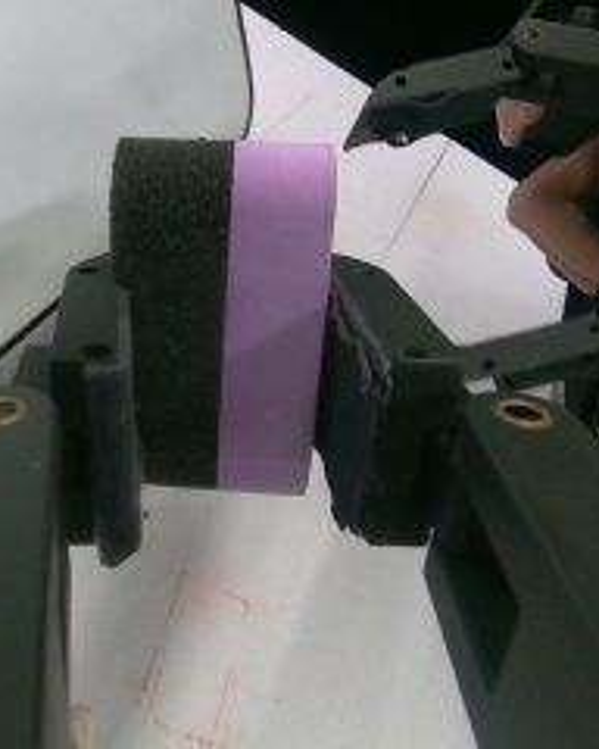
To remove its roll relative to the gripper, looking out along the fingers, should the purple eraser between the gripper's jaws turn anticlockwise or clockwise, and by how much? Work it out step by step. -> Ends: upper (281, 144); lower (264, 492)
Axis, lower to upper (right, down, forward): (0.05, -0.98, -0.19)
Fingers: (-0.17, -0.30, 0.94)
Result: Turn it 1° anticlockwise
